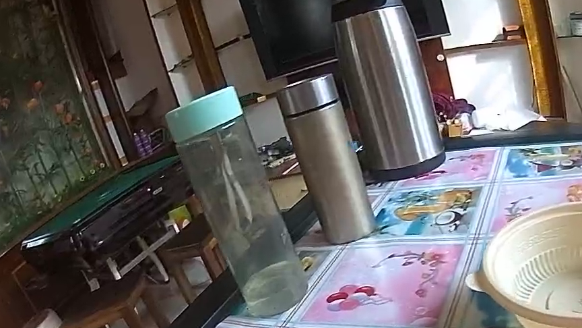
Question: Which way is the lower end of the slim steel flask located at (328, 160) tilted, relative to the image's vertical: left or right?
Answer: right

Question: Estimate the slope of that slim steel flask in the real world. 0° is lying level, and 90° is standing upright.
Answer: 88°

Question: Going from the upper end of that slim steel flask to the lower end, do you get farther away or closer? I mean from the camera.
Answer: farther away

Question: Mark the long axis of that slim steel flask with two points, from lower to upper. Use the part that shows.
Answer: (352, 241) and (305, 79)

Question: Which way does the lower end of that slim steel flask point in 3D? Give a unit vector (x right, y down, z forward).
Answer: (0.31, 0.93, 0.21)

